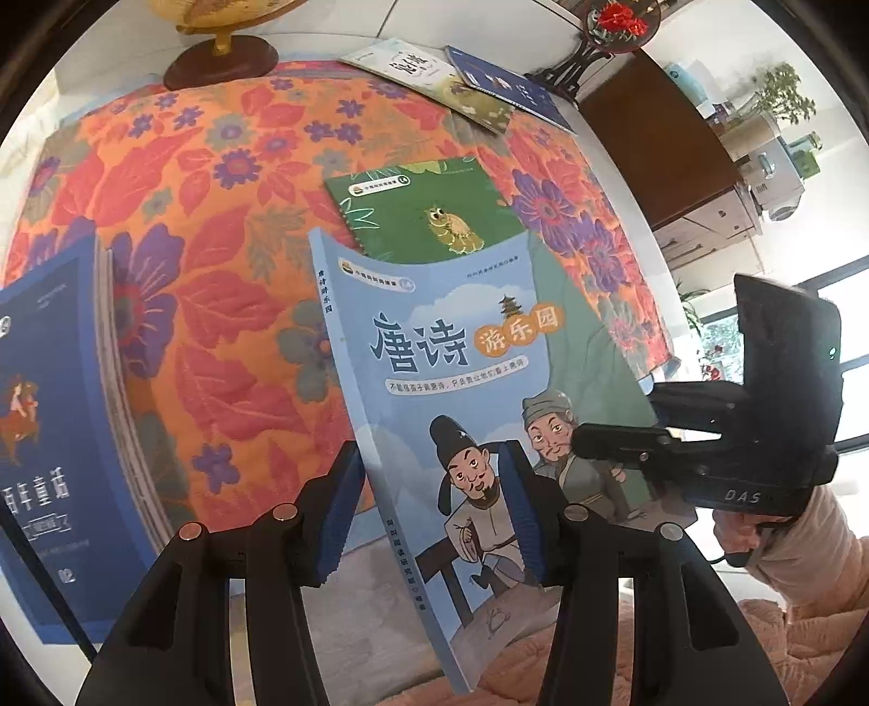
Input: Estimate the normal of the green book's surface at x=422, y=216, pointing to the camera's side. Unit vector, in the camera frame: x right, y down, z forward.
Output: x=0.42, y=-0.25, z=-0.87
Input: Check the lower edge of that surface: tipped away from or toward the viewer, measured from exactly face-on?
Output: toward
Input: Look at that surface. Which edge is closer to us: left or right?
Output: left
